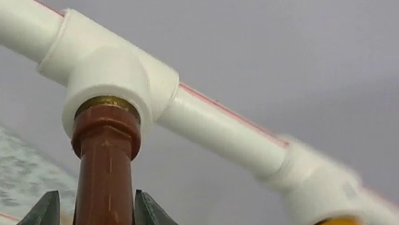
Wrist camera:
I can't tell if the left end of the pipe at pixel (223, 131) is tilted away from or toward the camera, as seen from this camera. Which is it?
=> toward
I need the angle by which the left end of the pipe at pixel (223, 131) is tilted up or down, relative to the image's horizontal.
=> 29° up
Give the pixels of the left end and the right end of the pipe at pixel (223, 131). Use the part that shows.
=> (168, 101) and (282, 164)
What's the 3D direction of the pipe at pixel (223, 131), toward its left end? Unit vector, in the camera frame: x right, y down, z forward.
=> (-0.76, -0.43, -0.49)
